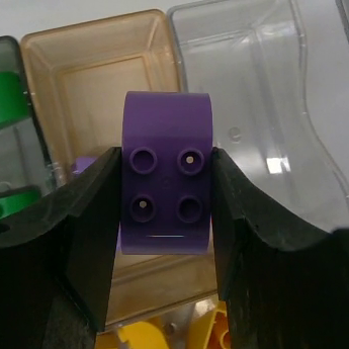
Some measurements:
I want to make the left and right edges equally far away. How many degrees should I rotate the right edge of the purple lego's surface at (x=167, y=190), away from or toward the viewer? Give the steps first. Normal (right, down, forward): (0.03, 0.19, -0.98)
Result: Turn it 1 degree toward the viewer.
